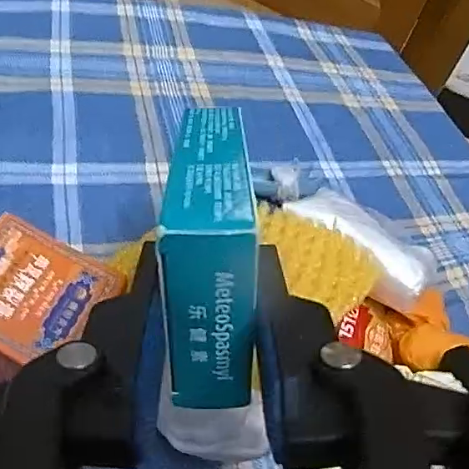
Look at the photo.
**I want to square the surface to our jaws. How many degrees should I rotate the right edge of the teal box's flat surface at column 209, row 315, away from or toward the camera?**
turn it 1° away from the camera

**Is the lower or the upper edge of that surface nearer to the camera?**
the upper edge

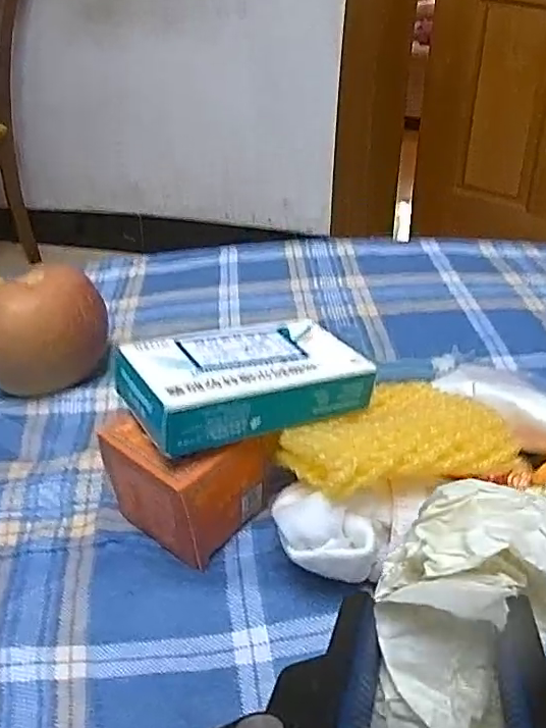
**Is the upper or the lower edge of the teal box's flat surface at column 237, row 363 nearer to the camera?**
the lower edge

